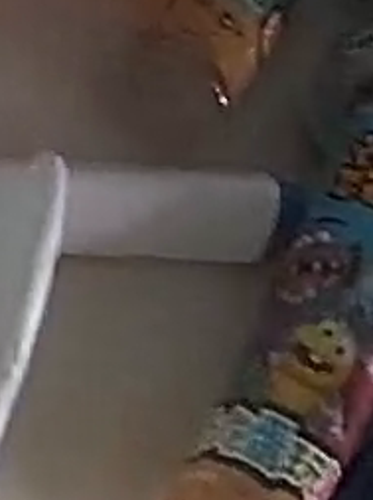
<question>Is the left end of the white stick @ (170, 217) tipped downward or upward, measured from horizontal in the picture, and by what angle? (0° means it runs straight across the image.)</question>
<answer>up by 5 degrees</answer>
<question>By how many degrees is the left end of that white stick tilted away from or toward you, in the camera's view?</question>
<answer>toward by 17 degrees</answer>
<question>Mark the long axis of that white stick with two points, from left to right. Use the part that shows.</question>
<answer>(62, 208) and (276, 226)</answer>
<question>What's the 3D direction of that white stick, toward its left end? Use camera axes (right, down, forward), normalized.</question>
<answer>[-0.95, -0.08, -0.31]</answer>
